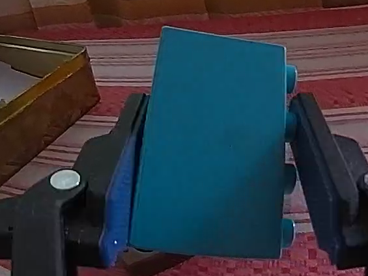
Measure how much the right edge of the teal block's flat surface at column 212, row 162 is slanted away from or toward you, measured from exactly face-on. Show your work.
Normal (right, down, forward): [0.04, -0.22, -0.97]
Result: 6 degrees away
